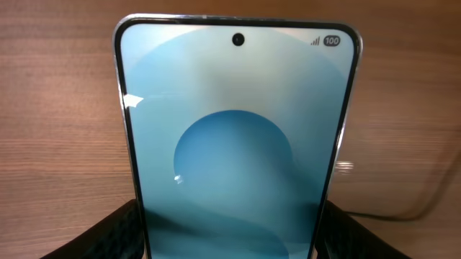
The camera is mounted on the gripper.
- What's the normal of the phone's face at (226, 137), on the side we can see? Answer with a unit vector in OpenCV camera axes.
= [0.01, 0.34, -0.94]
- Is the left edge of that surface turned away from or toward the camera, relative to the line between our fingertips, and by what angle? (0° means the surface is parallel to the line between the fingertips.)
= toward by 1°
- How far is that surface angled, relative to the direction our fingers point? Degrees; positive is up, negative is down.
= 6
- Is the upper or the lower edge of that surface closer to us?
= upper
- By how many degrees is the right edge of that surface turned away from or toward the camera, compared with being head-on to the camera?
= 0°
